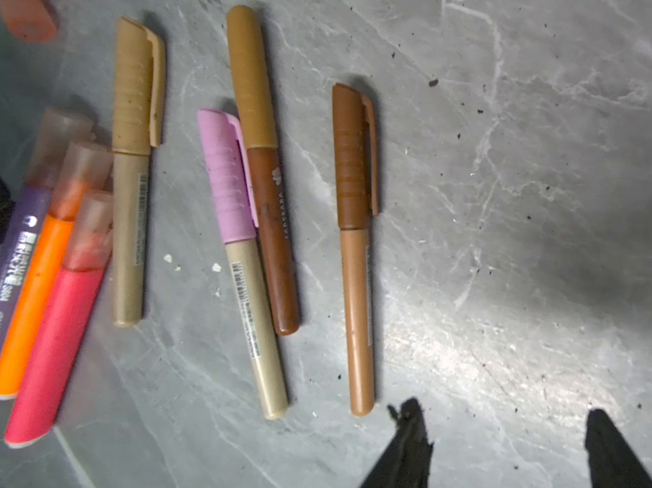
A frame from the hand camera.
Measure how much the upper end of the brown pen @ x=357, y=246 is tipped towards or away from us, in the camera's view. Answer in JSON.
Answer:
{"direction": "towards", "degrees": 8}
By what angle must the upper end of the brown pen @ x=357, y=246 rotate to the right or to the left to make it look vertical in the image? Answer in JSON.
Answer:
{"turn": "right", "degrees": 1}
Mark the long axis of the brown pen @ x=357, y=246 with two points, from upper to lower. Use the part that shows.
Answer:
x=354, y=84 and x=360, y=416
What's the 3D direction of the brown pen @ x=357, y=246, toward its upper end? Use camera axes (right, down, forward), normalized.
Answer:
x=-0.03, y=-0.99, z=-0.12
